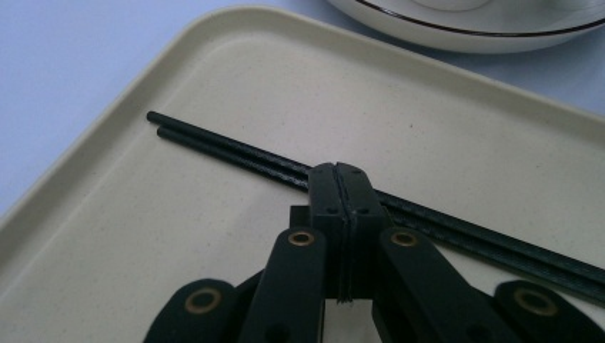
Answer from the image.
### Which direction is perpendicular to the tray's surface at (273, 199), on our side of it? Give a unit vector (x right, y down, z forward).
[0.01, -0.41, -0.91]

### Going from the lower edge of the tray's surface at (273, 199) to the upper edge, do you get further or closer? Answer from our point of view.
Further

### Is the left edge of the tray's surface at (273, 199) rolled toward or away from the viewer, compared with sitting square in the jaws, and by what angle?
0 degrees

